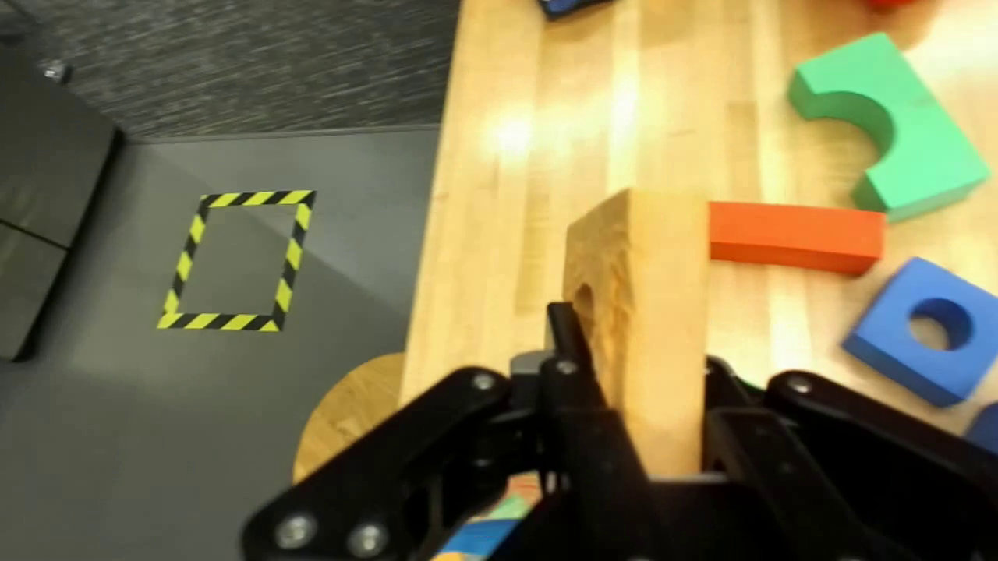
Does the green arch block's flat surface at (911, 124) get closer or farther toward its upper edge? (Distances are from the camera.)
Farther
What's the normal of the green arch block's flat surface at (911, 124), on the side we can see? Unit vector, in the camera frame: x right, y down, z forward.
(-0.26, -0.33, -0.91)
